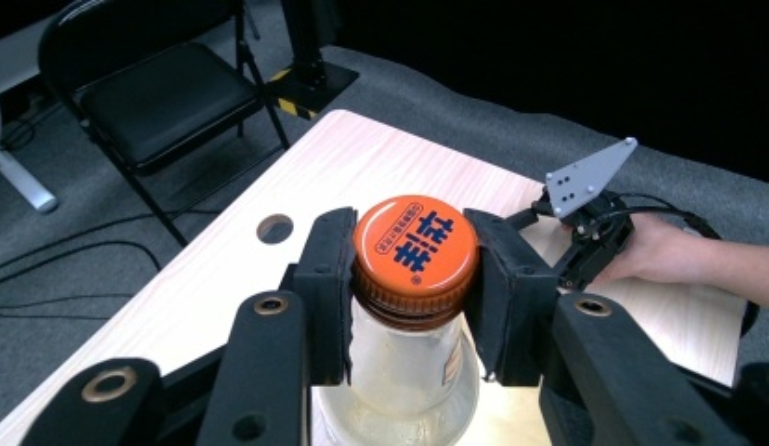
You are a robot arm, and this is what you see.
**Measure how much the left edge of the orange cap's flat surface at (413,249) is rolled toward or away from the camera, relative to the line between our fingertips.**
1° away

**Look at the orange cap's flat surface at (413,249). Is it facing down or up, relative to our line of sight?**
up

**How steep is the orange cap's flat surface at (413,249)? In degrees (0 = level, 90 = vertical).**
4°

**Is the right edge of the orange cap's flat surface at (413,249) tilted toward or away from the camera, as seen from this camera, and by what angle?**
4° away

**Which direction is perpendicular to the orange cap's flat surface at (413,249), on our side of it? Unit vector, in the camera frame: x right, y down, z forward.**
[-0.01, -0.64, -0.77]

